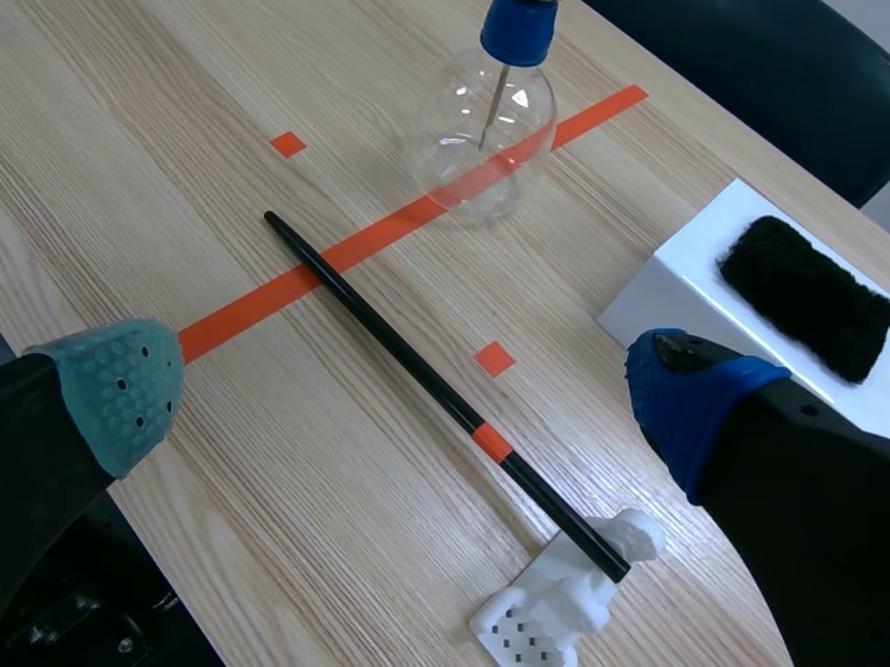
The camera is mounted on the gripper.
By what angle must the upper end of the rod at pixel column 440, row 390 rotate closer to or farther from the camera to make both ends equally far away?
Turn it closer to the camera by 20°
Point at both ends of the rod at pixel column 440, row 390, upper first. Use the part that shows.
column 267, row 212 and column 623, row 577
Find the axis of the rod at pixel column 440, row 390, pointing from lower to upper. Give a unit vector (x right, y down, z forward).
(-0.67, -0.65, 0.35)
